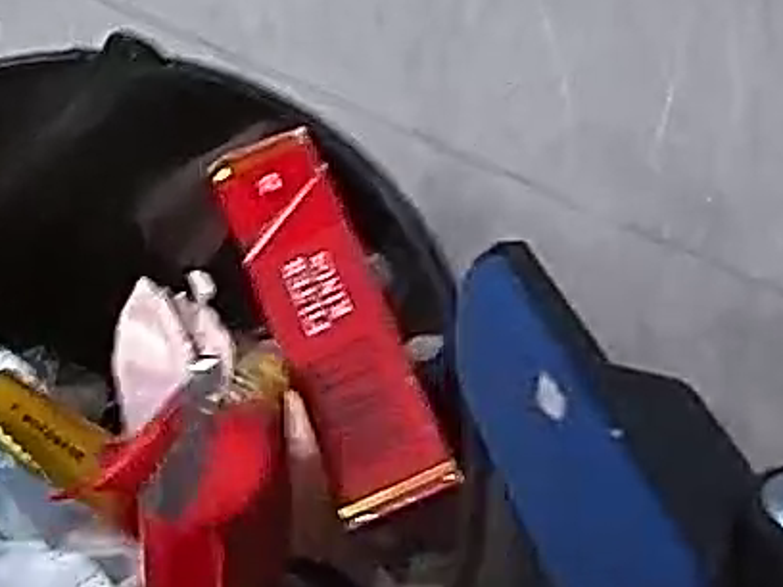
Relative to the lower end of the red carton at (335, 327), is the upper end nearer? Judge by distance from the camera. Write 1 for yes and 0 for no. 0
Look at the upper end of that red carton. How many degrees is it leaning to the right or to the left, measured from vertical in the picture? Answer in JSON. {"direction": "left", "degrees": 23}
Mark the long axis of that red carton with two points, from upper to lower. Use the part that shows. (255, 140) and (413, 514)
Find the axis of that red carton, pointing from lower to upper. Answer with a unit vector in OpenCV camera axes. x=-0.38, y=-0.81, z=0.45
